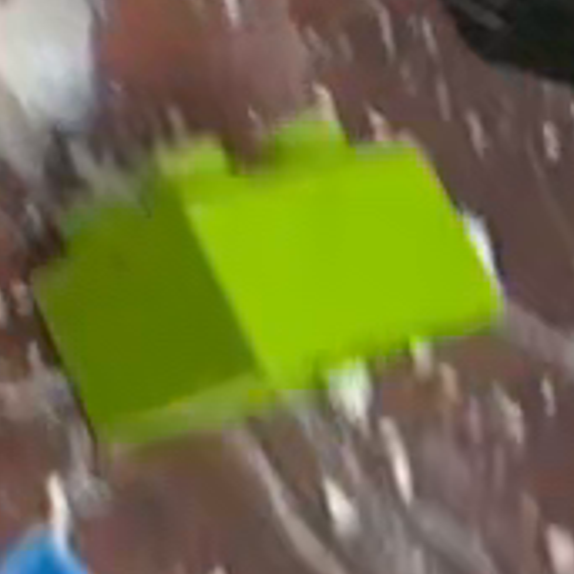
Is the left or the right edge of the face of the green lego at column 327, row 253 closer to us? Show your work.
Normal (right, down, forward): [0.57, -0.28, -0.77]
Result: the left edge
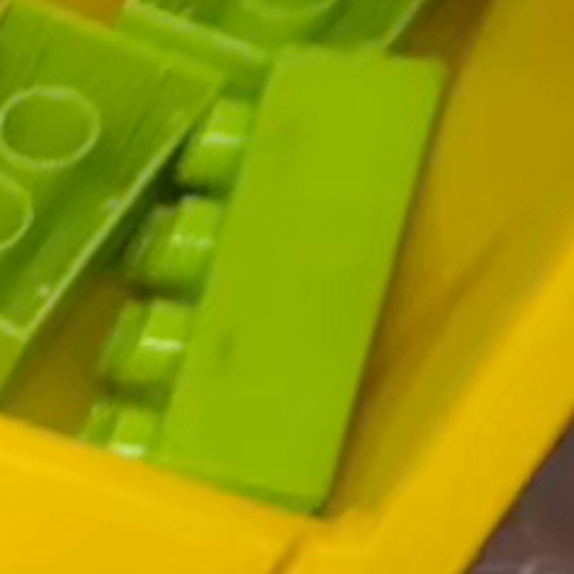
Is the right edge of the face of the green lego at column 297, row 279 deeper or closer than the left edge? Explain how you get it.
Normal (right, down, forward): [0.34, -0.65, -0.68]
Result: deeper
